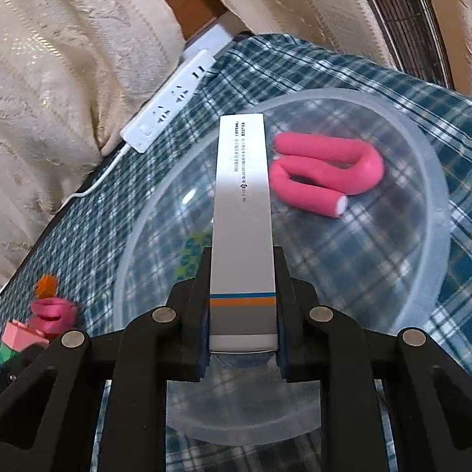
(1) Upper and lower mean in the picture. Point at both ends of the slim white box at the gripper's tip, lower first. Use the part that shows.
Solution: x=244, y=353 and x=243, y=113
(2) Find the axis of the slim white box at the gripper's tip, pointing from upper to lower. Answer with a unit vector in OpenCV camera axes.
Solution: (-0.01, 0.86, -0.51)
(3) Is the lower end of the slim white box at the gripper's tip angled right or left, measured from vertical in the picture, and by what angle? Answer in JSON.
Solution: {"direction": "none", "degrees": 0}
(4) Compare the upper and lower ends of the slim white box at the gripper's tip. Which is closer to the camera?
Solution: the lower end
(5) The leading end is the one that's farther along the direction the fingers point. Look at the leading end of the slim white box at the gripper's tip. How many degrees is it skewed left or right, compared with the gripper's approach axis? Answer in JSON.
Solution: {"direction": "left", "degrees": 1}
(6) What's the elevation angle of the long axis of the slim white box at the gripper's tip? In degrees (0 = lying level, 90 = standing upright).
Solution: 3 degrees
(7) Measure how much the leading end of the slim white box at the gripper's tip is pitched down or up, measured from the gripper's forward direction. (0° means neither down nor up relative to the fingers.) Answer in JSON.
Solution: {"direction": "up", "degrees": 33}
